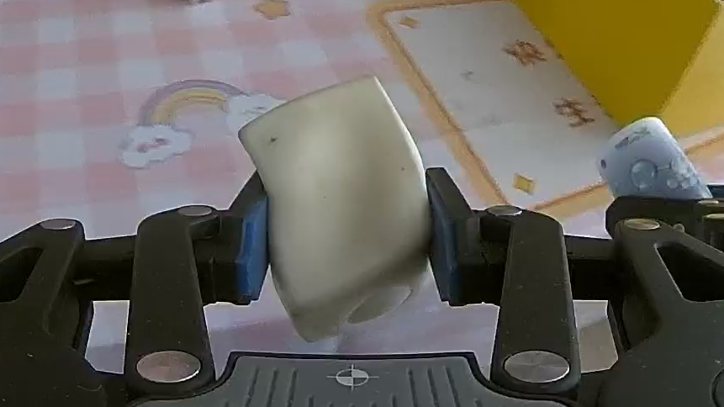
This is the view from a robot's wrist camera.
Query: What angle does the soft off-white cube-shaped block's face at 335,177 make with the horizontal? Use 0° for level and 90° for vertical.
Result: 19°.
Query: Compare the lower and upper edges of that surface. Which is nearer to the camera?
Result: Lower.
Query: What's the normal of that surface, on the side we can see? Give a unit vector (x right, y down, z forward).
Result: (0.01, -0.35, -0.94)
